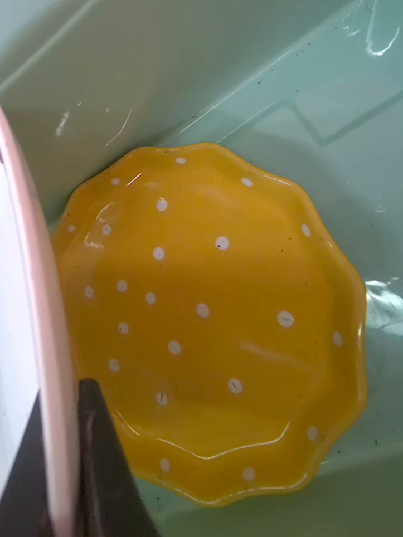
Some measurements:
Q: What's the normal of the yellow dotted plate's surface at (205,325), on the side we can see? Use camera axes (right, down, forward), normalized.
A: x=-0.09, y=-0.05, z=-0.99
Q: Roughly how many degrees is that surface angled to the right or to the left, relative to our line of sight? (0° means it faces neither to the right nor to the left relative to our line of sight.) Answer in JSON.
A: {"direction": "left", "degrees": 5}
